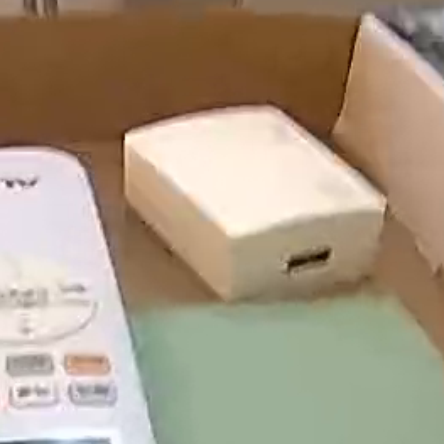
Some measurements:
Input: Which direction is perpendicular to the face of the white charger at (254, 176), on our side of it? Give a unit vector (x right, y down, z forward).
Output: [0.09, -0.81, -0.58]
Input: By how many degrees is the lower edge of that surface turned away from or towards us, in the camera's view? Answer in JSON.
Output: {"direction": "towards", "degrees": 57}
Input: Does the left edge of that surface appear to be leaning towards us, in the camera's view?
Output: Yes
